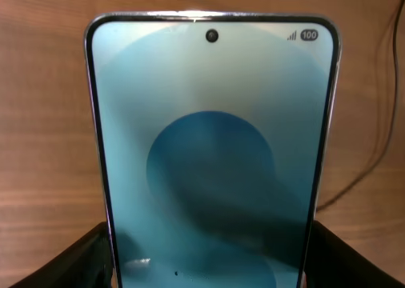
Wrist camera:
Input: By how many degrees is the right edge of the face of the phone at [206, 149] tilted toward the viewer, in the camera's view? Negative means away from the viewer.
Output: -1
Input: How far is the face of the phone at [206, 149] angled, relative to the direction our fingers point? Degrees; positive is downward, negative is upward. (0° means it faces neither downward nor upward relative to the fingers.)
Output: -9
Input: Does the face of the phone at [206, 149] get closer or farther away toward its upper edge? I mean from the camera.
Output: Closer.
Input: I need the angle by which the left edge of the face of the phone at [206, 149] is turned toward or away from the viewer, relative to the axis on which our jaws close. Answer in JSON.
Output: {"direction": "toward", "degrees": 2}
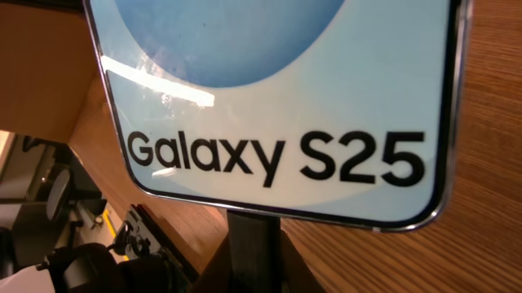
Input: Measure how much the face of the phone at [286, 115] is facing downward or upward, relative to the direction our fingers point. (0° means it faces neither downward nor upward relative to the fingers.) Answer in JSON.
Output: {"direction": "up", "degrees": 8}
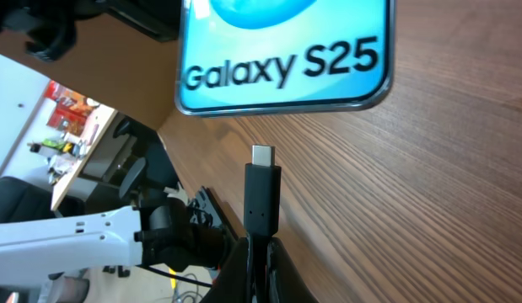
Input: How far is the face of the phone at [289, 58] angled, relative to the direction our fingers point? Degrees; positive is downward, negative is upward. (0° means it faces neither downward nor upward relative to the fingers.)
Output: -28
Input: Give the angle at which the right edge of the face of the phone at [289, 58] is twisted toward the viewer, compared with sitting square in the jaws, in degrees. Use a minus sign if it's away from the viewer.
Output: 28
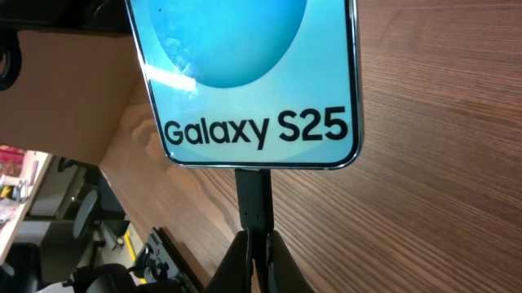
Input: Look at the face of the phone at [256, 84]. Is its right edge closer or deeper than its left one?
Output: Closer.
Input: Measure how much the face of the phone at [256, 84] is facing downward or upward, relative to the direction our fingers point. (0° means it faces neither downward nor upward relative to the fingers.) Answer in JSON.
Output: {"direction": "up", "degrees": 3}
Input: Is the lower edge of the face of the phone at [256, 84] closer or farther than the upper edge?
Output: Farther.
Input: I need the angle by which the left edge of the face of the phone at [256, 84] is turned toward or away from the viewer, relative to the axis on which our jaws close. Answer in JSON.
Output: {"direction": "away", "degrees": 18}
